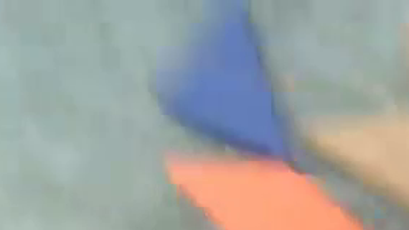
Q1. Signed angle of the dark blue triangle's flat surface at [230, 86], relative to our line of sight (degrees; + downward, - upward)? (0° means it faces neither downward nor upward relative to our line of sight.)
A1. -31

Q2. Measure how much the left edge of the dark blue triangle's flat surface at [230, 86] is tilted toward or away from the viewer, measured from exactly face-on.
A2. 17° away from the viewer.

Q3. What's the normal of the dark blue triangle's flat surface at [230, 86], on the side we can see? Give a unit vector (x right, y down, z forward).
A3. [-0.29, -0.47, -0.84]

